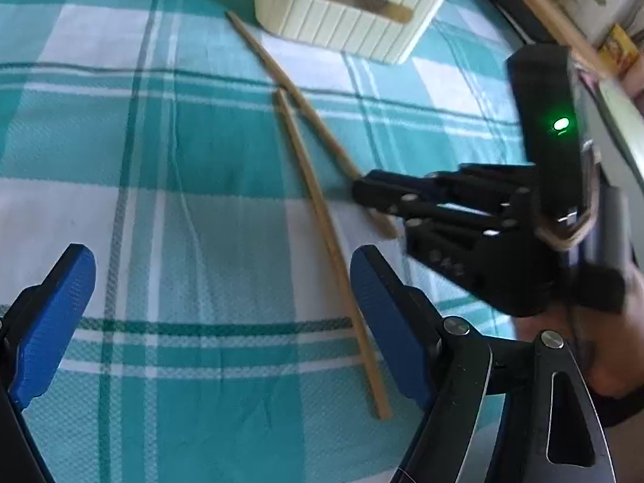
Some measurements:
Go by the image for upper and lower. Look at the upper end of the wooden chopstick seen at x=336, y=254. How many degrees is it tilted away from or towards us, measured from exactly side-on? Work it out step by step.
Ends: upper x=276, y=89; lower x=383, y=419
Axis, lower to upper (right, down, forward): [-0.31, -0.92, 0.23]
Result: 13° away from us
